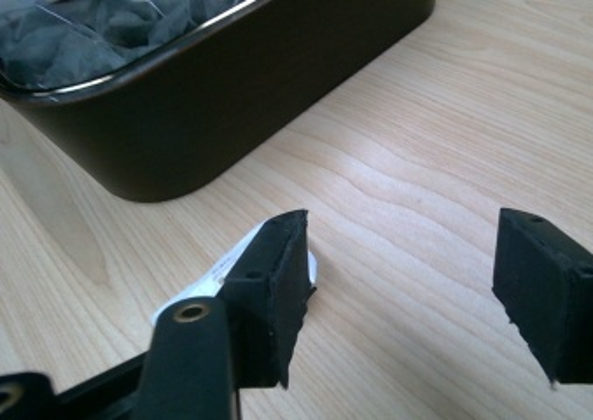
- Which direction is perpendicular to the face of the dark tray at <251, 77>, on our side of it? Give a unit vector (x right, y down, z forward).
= [0.63, 0.53, -0.56]
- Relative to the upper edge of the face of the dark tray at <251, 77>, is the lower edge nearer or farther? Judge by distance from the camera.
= Farther
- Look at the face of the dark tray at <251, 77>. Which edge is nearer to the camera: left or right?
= Left
